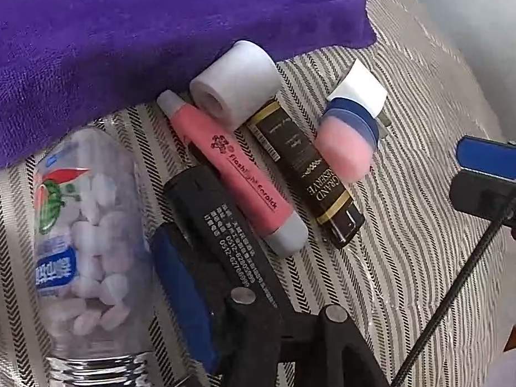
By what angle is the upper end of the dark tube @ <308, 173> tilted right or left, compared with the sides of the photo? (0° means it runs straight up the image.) 35 degrees left.
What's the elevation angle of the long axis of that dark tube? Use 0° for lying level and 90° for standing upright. 2 degrees.
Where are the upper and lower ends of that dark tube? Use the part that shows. <258, 109> and <351, 241>
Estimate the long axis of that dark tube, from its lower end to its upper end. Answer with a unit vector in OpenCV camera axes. x=-0.60, y=-0.80, z=0.02
